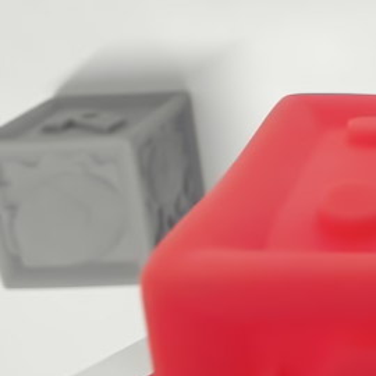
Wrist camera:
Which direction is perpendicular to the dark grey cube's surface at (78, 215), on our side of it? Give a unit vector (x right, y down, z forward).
x=-0.32, y=0.39, z=-0.86
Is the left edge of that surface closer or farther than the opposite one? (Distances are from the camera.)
Farther
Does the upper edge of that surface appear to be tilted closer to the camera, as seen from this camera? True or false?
True
